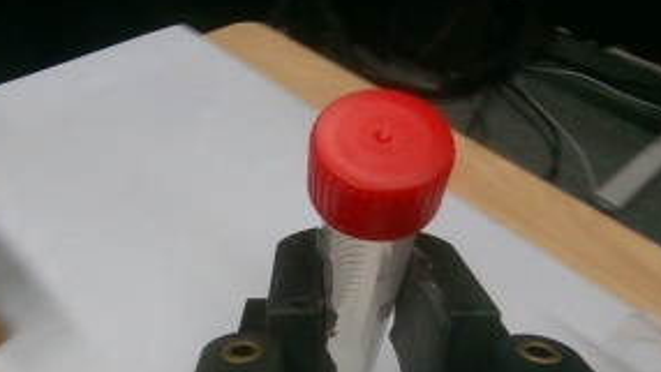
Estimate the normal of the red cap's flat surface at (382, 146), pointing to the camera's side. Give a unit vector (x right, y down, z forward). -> [0.07, -0.54, -0.84]
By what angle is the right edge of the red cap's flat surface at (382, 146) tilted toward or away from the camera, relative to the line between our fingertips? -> away from the camera by 2 degrees
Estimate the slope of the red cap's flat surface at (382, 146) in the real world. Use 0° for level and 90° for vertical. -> 16 degrees
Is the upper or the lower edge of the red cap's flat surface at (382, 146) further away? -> the upper edge
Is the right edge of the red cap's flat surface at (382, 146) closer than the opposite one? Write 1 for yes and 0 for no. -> 0
